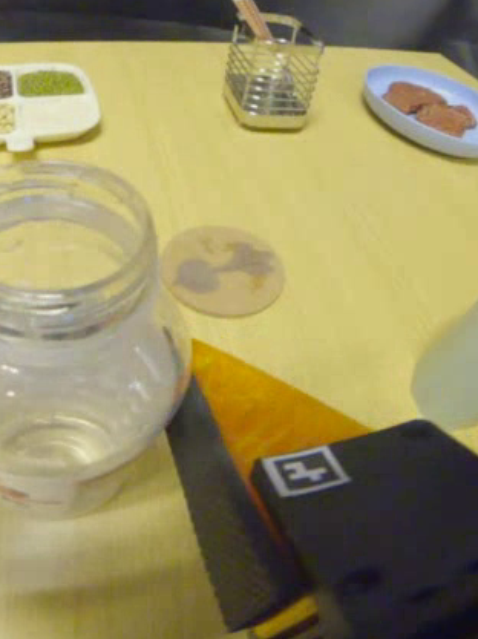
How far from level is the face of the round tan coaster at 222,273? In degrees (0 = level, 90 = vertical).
5°
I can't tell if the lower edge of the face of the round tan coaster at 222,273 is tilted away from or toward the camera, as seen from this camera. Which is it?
toward
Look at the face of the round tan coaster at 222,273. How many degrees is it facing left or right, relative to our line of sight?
20° right
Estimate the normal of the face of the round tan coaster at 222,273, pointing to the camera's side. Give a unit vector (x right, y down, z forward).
[0.32, -0.43, -0.84]
